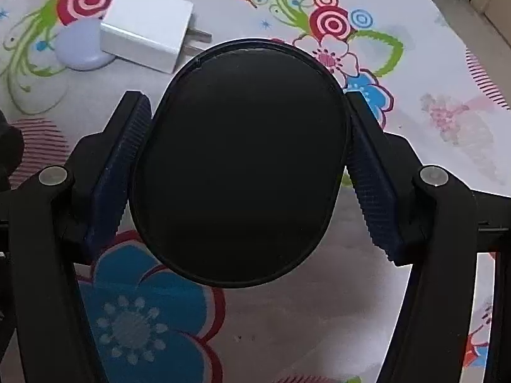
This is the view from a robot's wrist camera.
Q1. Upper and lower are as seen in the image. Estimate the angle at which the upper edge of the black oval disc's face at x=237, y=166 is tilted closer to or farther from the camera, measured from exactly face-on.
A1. farther by 13°

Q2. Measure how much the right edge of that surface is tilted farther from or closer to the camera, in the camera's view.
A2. closer by 4°

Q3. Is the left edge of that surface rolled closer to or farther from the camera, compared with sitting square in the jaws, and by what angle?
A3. farther by 3°

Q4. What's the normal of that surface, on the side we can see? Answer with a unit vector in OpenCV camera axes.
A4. [-0.02, -0.15, -0.99]

